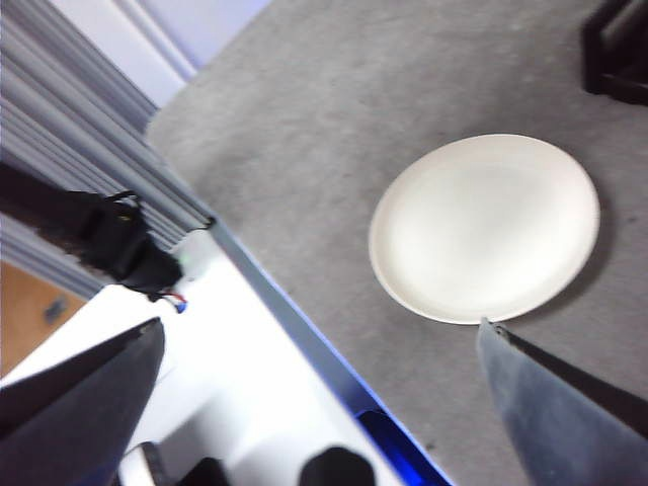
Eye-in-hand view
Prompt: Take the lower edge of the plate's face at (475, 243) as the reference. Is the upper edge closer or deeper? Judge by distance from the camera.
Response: Deeper.

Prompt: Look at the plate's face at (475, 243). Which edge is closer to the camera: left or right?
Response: Right.

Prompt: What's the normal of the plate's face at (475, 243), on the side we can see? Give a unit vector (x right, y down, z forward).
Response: (-0.47, -0.50, -0.73)

